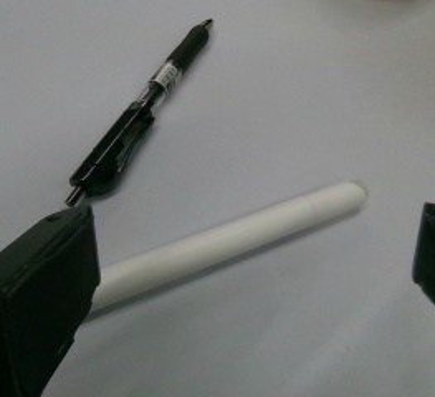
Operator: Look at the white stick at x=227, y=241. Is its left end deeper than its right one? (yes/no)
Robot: no
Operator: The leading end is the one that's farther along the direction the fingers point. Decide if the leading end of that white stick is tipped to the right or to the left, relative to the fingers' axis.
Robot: to the right
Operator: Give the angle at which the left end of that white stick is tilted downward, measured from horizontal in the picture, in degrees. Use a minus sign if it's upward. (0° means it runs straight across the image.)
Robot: 21
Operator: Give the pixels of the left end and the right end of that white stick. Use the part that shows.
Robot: x=86, y=294 and x=366, y=188
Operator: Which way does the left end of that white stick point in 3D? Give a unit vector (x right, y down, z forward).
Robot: (-0.91, 0.31, -0.29)
